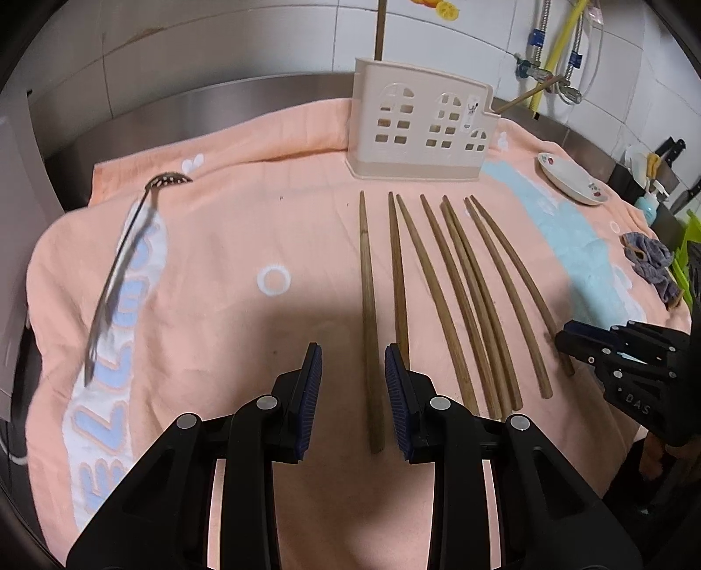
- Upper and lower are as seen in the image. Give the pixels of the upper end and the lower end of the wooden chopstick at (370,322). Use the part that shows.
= (361,191) and (376,453)
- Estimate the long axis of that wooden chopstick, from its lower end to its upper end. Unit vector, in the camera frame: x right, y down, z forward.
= (-0.01, -0.78, 0.62)
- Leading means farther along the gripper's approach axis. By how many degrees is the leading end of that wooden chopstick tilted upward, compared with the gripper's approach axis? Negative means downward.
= 36
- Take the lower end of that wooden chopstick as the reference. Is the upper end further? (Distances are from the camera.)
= Yes.
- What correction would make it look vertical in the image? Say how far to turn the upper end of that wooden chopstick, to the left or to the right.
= Turn it right by 3°.
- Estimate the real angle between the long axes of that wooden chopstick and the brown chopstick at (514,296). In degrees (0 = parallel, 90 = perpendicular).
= 1°.
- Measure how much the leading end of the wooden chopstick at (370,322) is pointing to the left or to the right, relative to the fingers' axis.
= Left by 1°.
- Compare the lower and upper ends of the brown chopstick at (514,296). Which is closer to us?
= Lower.
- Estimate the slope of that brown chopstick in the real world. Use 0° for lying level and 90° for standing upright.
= 0°.
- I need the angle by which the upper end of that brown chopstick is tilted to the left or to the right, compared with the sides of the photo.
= Left by 23°.
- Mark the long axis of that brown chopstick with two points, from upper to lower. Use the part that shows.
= (465,199) and (548,398)
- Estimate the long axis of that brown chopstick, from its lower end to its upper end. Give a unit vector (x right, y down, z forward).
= (-0.03, -0.78, 0.62)
